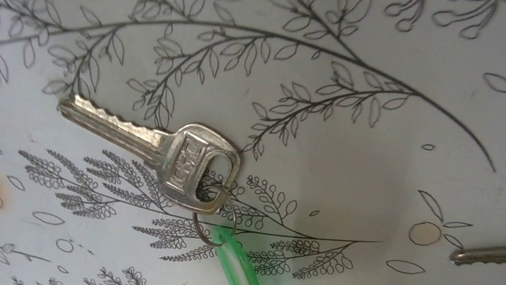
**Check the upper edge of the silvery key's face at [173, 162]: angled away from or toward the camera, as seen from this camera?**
toward the camera

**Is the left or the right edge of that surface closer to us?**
the right edge

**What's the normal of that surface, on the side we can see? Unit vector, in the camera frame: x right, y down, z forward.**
x=-0.16, y=0.27, z=-0.95

